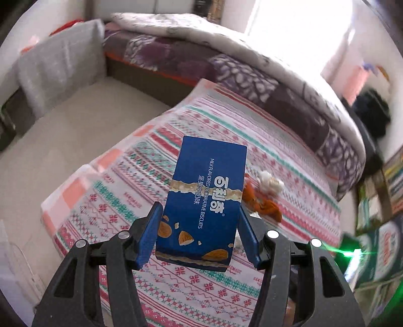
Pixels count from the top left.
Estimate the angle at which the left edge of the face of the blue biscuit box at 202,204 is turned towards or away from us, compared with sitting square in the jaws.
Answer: 3° away
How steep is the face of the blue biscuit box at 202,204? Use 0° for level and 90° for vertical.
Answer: 17°
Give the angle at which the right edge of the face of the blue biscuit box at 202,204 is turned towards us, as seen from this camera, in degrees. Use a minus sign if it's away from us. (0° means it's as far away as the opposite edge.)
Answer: 1
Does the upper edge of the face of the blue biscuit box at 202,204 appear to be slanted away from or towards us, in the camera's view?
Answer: Away
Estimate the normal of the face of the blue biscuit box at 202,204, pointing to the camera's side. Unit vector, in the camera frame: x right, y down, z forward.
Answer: (-0.03, -0.39, -0.92)
